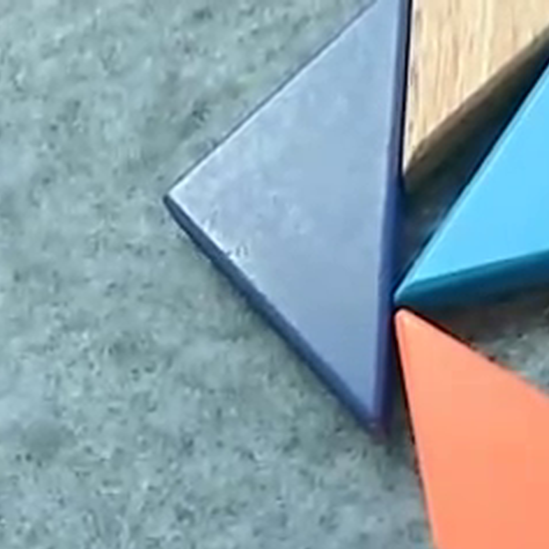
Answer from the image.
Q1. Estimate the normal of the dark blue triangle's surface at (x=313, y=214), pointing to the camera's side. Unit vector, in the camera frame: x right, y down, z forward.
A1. x=-0.25, y=-0.38, z=-0.89

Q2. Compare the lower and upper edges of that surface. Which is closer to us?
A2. Lower.

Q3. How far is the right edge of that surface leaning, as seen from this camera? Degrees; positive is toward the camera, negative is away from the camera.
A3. 14

